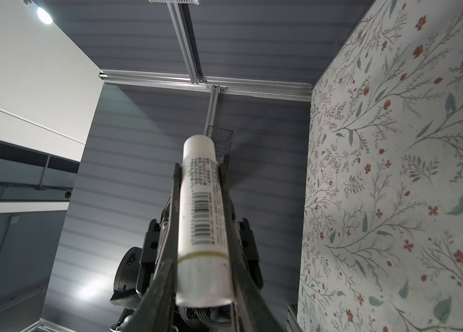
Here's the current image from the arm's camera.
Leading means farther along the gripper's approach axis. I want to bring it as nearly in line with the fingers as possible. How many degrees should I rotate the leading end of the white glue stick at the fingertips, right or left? Turn it right by 2 deg
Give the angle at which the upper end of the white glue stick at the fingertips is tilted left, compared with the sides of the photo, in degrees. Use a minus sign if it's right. 2
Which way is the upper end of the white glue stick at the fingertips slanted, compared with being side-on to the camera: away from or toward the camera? Away from the camera
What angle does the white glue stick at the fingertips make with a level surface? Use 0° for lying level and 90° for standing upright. 15 deg
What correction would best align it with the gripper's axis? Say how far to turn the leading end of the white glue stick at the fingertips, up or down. Turn it down by 26 deg
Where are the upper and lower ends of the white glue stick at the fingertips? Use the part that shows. (199,135) and (204,307)
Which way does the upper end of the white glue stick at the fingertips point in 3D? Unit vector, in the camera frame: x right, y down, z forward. (-0.12, -0.81, 0.57)
